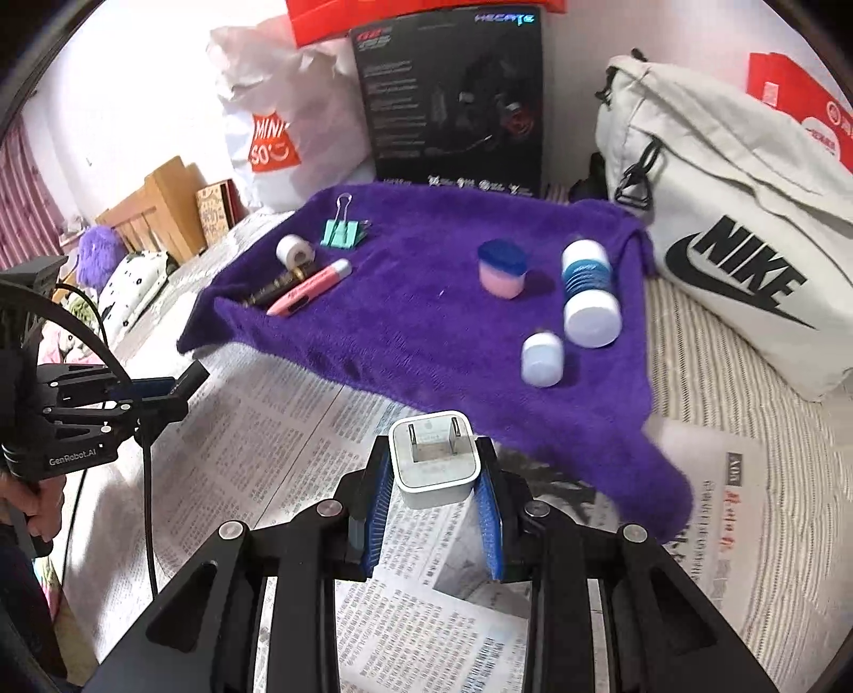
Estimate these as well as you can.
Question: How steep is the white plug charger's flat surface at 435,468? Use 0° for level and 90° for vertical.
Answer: 4°

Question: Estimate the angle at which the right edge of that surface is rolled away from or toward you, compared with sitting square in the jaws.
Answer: 4° toward

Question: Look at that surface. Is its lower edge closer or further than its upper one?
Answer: closer

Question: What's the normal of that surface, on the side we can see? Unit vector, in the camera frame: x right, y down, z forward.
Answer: x=-0.09, y=-0.62, z=-0.78

